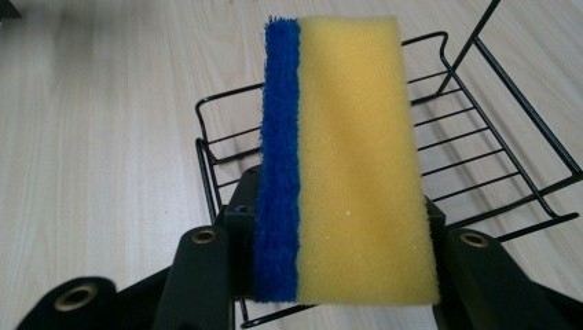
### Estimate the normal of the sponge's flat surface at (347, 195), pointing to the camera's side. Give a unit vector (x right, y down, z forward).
[-0.02, -0.30, -0.95]

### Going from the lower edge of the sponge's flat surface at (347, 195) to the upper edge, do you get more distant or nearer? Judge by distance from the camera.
More distant.

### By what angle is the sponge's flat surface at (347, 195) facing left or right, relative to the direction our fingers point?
2 degrees left.

